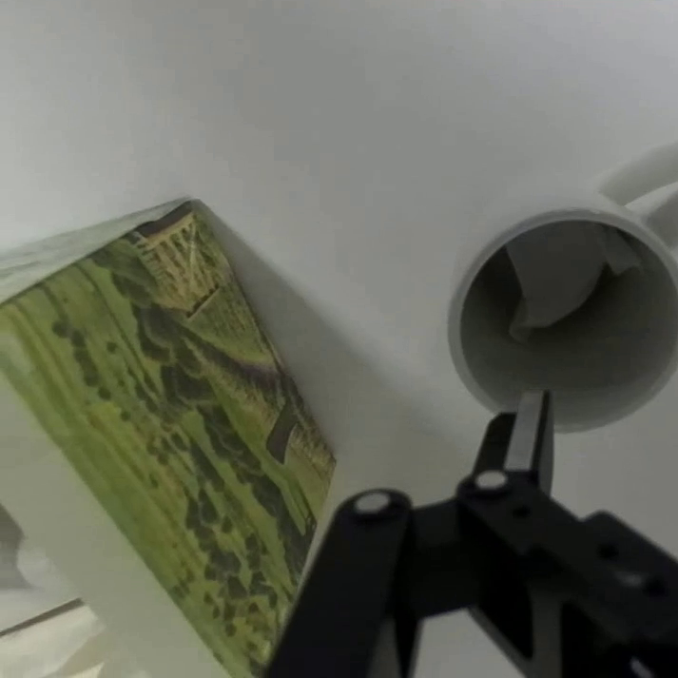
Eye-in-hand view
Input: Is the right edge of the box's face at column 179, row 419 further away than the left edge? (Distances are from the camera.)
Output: yep
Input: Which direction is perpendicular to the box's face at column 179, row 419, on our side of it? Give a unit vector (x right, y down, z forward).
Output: x=0.91, y=-0.30, z=-0.29
